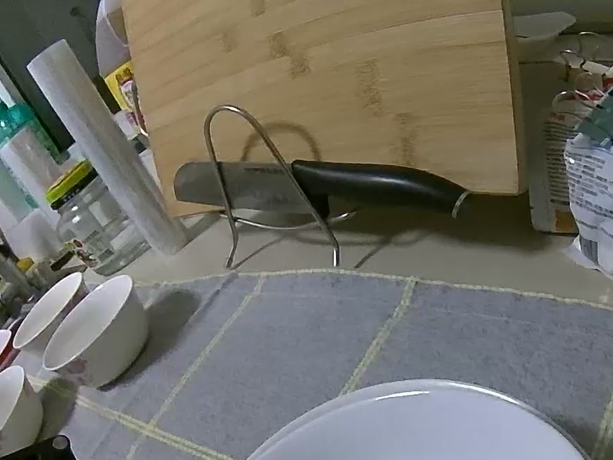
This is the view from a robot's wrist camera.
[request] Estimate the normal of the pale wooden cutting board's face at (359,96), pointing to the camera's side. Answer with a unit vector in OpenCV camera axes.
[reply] [-0.64, 0.30, -0.71]
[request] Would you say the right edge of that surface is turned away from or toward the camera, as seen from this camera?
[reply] Toward.
